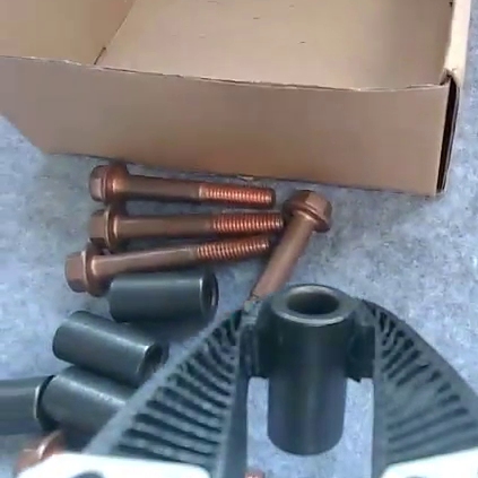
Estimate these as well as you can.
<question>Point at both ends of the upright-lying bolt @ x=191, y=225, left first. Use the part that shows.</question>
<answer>x=88, y=228 and x=283, y=223</answer>
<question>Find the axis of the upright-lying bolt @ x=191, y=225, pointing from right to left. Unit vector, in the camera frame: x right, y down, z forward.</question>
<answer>[-0.98, 0.02, 0.19]</answer>
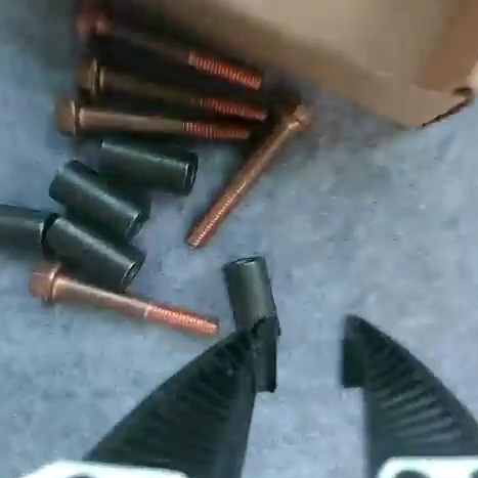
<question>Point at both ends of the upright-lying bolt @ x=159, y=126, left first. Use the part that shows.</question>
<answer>x=55, y=115 and x=250, y=135</answer>
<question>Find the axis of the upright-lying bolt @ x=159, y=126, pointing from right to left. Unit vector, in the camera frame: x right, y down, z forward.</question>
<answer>[-1.00, -0.05, -0.03]</answer>
